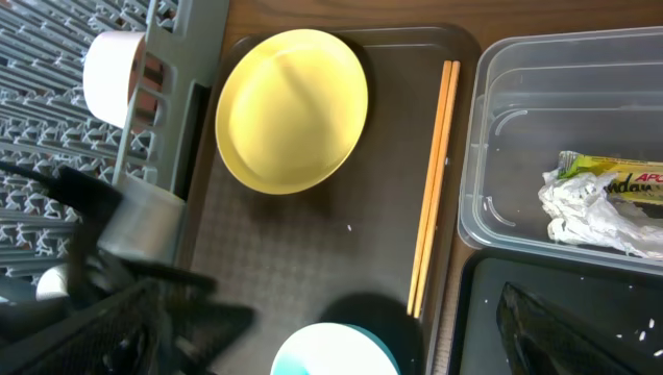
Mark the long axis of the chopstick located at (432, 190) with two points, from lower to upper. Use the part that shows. (412, 317) and (452, 61)
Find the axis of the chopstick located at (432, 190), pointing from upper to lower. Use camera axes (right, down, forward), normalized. [-0.18, 0.98, -0.09]
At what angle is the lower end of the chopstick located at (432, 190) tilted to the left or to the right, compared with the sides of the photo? 9 deg left.
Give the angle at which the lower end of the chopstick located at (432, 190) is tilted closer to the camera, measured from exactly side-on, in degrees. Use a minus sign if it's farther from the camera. 8
